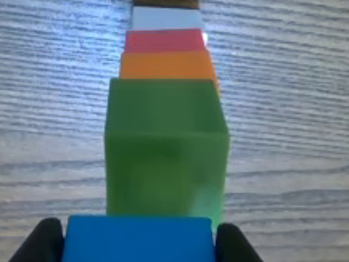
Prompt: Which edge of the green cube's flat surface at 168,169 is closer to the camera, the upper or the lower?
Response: upper

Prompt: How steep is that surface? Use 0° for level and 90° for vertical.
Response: 5 degrees

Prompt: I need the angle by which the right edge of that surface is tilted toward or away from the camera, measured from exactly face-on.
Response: 2 degrees away

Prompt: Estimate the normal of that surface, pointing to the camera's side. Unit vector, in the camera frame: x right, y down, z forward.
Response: x=0.05, y=0.44, z=-0.90

